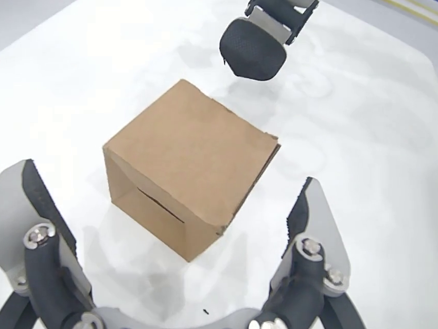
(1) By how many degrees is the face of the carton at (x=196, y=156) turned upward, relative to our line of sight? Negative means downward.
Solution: 33
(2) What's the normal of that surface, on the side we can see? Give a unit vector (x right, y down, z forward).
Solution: x=0.28, y=-0.51, z=-0.81
